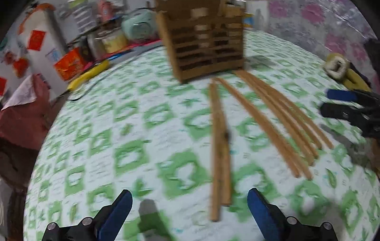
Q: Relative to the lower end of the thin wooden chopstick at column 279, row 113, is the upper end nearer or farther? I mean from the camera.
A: Farther.
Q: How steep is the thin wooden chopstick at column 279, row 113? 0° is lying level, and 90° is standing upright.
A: 1°.
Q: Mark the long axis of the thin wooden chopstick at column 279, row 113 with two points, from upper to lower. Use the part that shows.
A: column 236, row 70 and column 314, row 162
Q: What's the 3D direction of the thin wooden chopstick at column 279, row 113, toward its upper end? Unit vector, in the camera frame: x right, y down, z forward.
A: x=-0.20, y=-0.64, z=0.74
